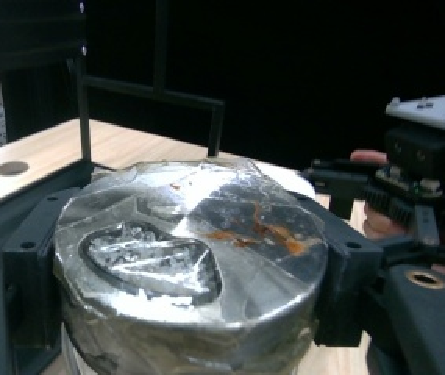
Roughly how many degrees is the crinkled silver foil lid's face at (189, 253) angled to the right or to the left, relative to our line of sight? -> 7° to the right
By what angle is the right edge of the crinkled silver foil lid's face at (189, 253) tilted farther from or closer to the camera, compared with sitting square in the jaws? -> 0°
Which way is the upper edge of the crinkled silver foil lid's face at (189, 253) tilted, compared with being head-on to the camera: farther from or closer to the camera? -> farther from the camera
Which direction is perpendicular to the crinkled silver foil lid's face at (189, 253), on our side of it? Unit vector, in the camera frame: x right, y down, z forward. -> x=0.13, y=-0.83, z=-0.55
